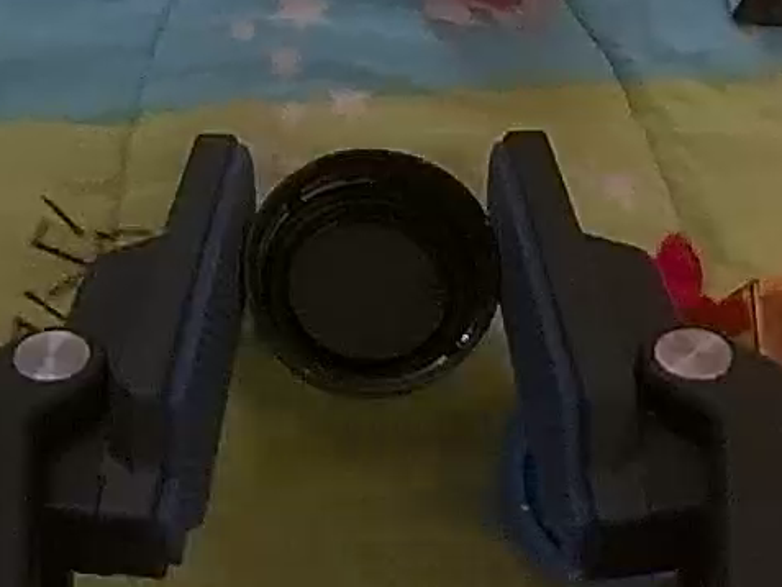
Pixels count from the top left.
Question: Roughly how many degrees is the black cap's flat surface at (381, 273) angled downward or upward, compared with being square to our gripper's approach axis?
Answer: up by 36 degrees

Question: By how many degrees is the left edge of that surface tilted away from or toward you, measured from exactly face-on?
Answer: away by 1 degree

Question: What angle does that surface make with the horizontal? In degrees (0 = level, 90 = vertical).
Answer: 18 degrees

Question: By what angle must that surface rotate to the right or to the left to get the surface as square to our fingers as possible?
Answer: turn it right by 3 degrees

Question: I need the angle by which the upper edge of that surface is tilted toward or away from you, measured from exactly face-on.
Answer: 0 degrees

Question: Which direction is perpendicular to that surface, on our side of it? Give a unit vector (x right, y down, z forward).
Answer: (-0.01, 0.02, -1.00)

